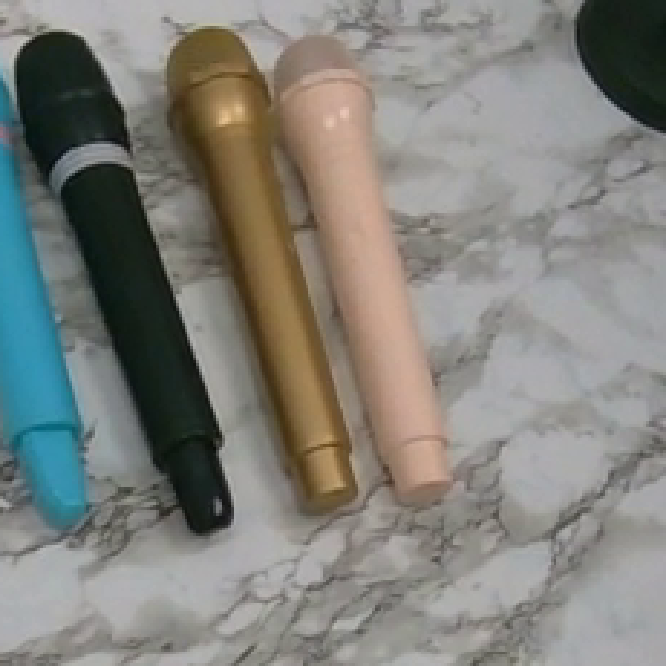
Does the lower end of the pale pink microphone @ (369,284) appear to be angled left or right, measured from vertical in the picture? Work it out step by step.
Ends: lower (428,502); upper (302,40)
Result: right
